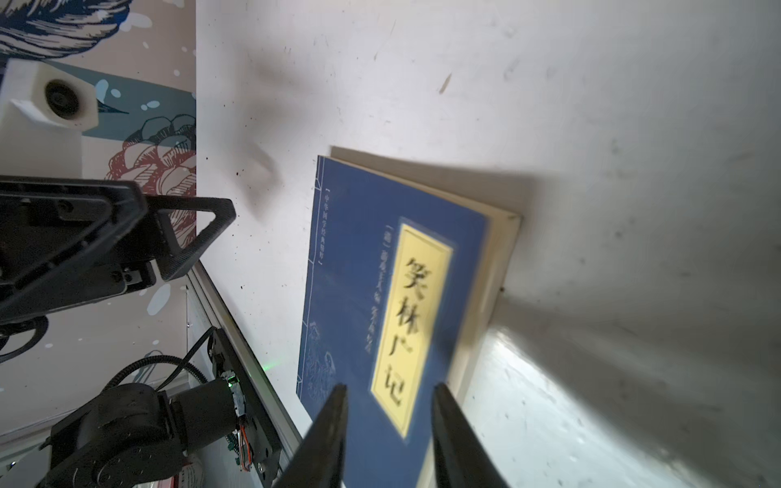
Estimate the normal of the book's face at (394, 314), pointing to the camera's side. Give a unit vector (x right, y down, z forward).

x=-0.72, y=0.09, z=-0.69

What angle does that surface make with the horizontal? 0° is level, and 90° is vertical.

2 degrees.

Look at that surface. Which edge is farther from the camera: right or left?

The left edge.

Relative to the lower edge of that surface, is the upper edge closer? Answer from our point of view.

Yes.

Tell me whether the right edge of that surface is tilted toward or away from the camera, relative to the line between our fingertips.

Toward the camera.

